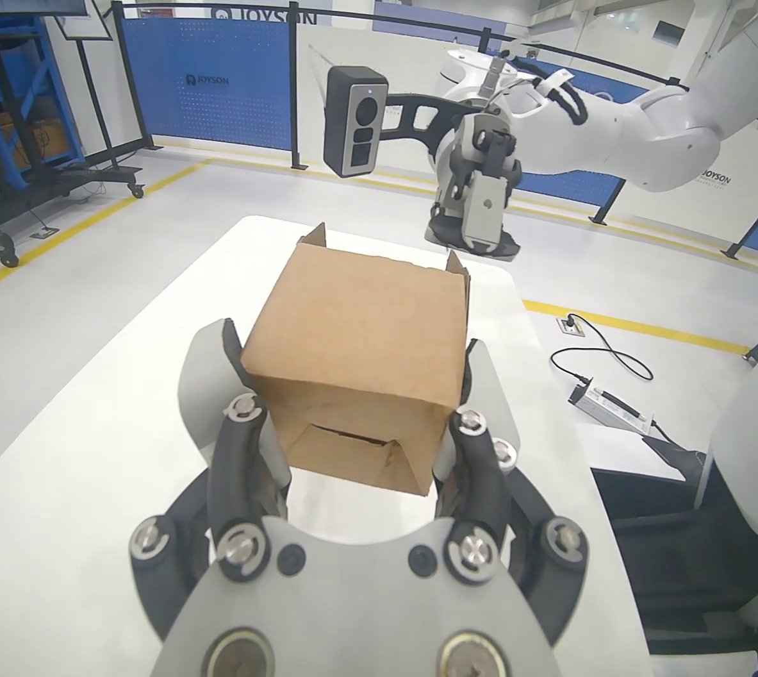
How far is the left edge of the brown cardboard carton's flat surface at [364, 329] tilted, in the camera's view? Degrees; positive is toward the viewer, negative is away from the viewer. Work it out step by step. Normal (right, down, forward): (0.13, -0.60, -0.79)
Result: 7
